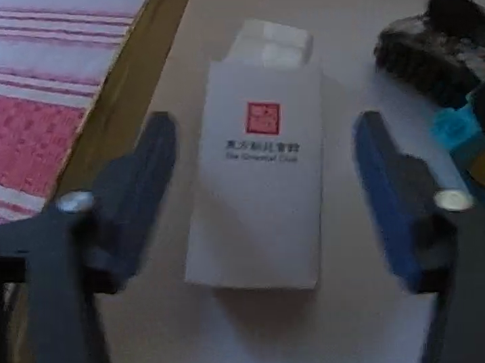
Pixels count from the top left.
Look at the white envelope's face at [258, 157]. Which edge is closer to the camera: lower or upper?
The lower edge.
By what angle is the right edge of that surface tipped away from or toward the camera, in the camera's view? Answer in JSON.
{"direction": "toward", "degrees": 1}
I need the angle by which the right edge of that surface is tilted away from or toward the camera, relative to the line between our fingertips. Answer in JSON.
{"direction": "toward", "degrees": 1}
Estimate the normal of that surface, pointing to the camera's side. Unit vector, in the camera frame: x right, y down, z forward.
[-0.05, -0.29, -0.96]
